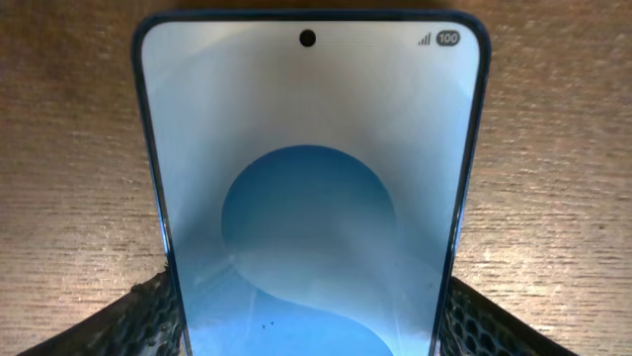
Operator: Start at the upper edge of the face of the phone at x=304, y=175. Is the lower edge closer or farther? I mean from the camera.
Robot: Farther.
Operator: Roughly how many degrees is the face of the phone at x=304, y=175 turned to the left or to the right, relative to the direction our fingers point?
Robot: 0°.
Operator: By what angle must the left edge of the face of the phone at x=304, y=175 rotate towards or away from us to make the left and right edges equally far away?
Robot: Turn it 2° towards us.
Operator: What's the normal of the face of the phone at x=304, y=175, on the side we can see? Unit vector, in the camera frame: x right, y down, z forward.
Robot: x=0.00, y=0.33, z=-0.94
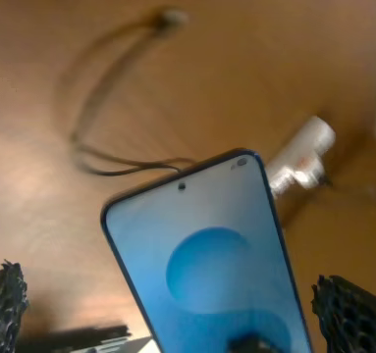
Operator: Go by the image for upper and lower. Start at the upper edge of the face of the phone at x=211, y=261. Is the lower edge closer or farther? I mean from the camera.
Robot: Farther.
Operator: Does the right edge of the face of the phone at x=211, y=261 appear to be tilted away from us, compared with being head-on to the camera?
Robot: Yep.
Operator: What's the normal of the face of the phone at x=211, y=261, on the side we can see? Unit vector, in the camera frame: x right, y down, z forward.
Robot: x=0.23, y=0.22, z=-0.95
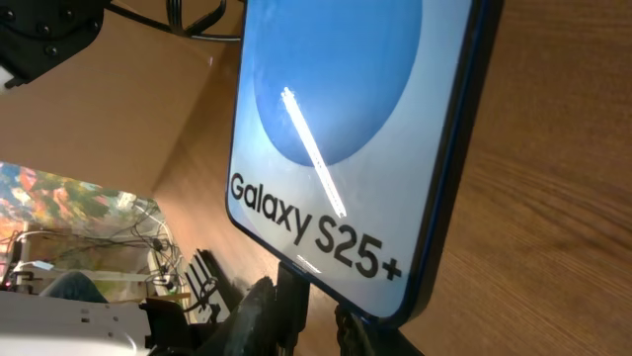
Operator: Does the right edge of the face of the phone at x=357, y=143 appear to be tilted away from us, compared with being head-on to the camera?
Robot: Nope.
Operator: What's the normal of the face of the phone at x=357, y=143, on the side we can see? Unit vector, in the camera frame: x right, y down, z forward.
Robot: x=-0.70, y=0.01, z=-0.72
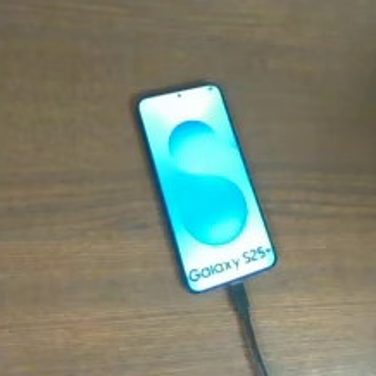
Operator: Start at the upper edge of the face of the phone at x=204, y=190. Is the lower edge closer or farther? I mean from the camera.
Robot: Closer.
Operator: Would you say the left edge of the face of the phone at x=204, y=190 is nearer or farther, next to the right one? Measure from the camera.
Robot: Nearer.
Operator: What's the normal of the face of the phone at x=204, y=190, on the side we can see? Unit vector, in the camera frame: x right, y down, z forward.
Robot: x=0.22, y=-0.21, z=-0.95
